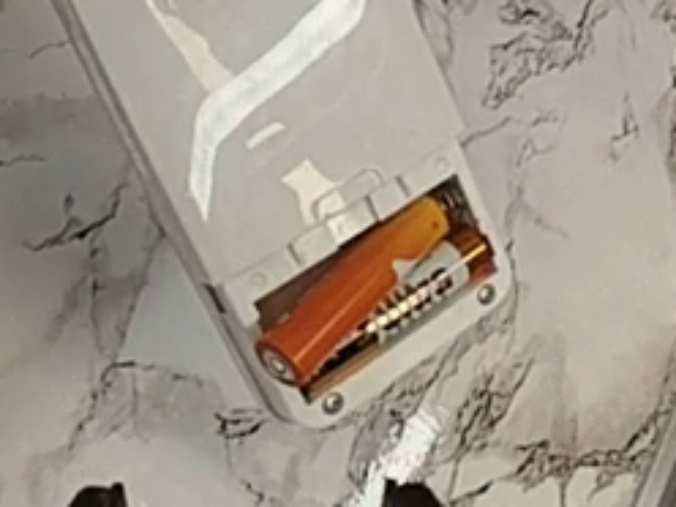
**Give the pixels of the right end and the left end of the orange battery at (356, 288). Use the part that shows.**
(441, 204) and (270, 371)

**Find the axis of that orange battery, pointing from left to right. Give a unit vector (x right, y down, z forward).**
[0.68, -0.64, 0.35]

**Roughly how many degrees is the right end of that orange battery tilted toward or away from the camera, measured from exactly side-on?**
20° away from the camera

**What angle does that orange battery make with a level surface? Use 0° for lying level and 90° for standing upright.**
9°

